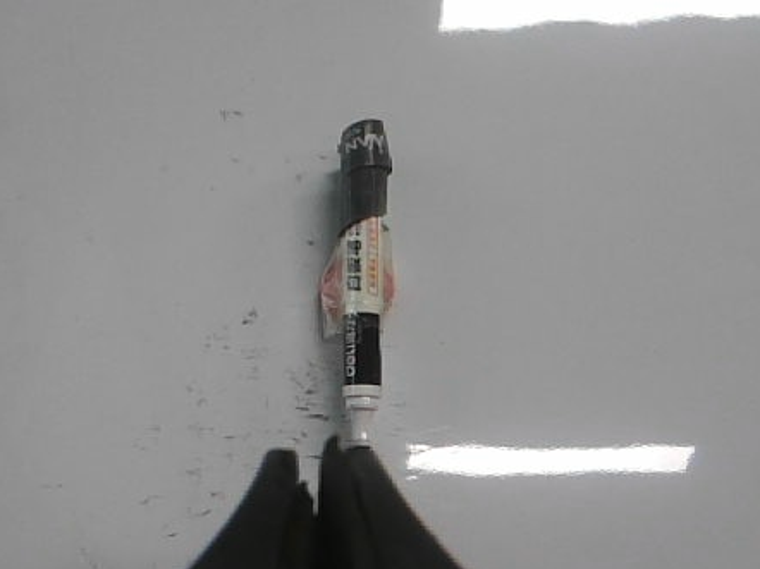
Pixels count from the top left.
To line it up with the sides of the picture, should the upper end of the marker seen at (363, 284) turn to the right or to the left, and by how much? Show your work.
Ends: upper (366, 119); lower (361, 446)
Result: turn it 1 deg left
